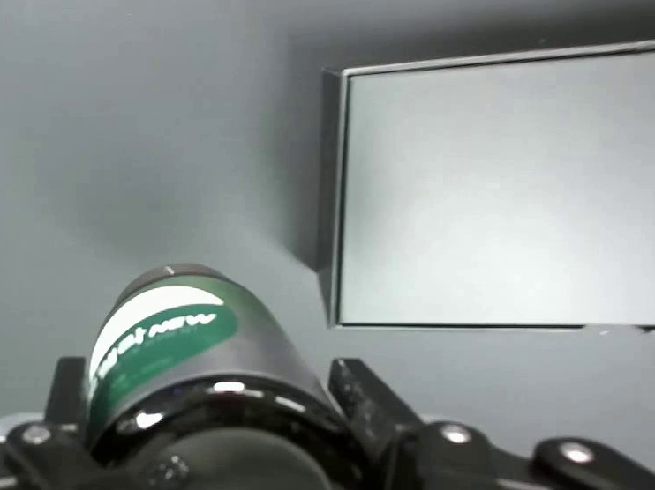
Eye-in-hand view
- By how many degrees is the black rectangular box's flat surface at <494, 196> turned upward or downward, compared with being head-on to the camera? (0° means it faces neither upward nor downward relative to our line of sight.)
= Down by 13 degrees.
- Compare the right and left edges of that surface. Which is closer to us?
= Left.
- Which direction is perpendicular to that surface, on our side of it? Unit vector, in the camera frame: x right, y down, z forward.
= (0.11, 0.27, -0.96)
